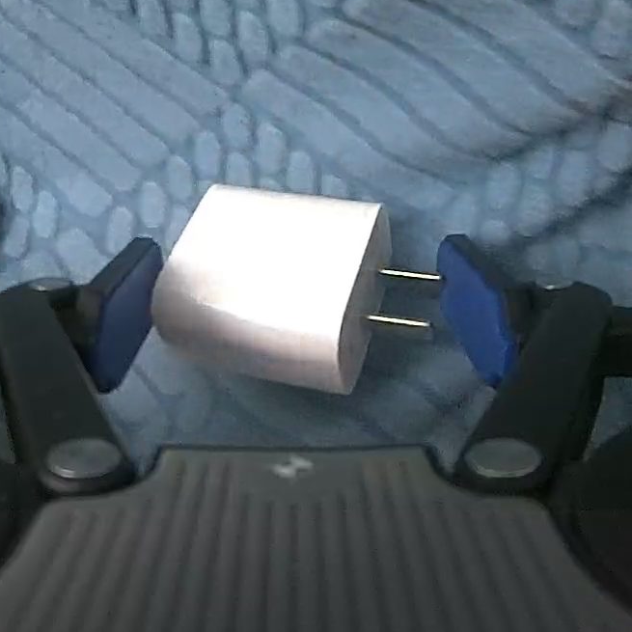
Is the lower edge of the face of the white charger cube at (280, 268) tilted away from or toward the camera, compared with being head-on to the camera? Toward
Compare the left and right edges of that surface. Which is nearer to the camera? Right
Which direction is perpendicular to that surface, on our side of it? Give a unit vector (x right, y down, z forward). [-0.11, -0.51, -0.86]
